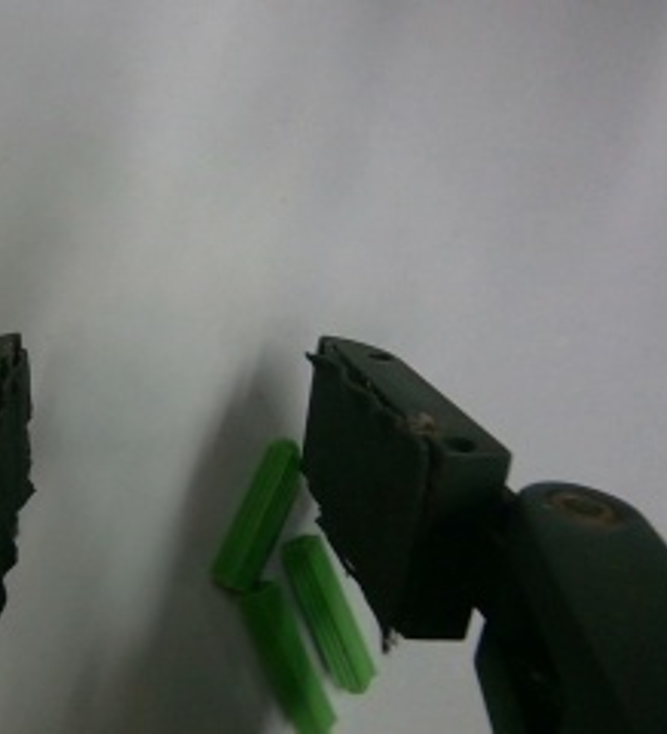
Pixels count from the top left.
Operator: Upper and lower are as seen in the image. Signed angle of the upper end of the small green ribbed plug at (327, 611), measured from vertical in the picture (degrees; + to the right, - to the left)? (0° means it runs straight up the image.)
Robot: -23
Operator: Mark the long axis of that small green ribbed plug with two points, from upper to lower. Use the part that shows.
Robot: (295, 538) and (361, 692)
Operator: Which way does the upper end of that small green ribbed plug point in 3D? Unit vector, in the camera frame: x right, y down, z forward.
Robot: x=-0.40, y=-0.91, z=0.07
